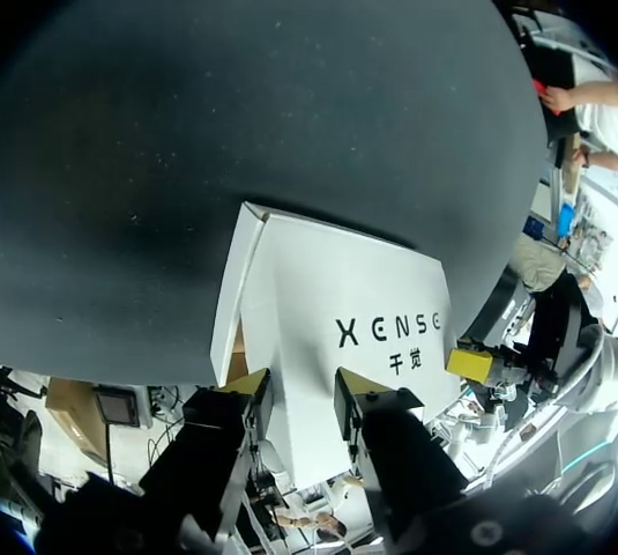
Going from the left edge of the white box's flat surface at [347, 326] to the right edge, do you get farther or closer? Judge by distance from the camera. farther
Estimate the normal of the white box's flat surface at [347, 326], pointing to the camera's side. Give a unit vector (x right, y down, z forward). (0.57, -0.24, -0.79)
